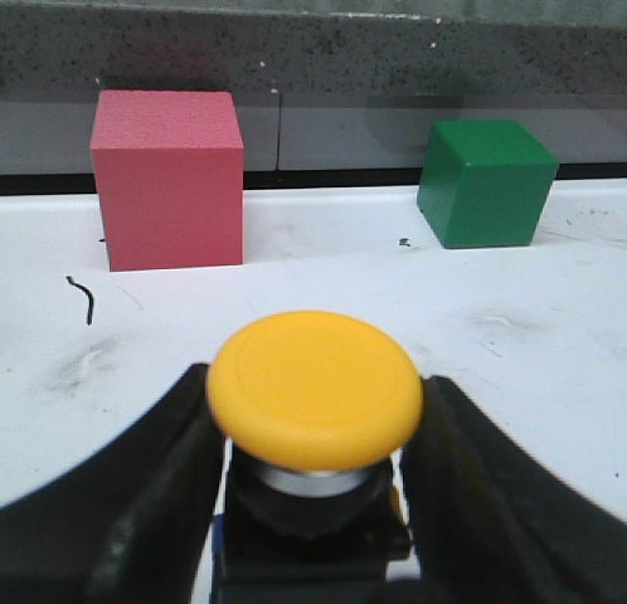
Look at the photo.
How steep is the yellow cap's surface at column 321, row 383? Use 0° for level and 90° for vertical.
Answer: 6 degrees
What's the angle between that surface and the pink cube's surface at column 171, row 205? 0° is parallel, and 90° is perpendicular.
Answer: 83 degrees
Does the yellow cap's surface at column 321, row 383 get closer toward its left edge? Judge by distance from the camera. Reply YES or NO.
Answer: YES
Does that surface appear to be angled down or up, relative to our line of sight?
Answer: up
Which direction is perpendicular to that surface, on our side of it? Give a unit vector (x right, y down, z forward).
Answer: x=0.09, y=-0.83, z=-0.55
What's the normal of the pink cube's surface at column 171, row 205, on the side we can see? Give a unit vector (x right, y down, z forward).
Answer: x=0.19, y=0.65, z=-0.74
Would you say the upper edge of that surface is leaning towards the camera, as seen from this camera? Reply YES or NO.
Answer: YES
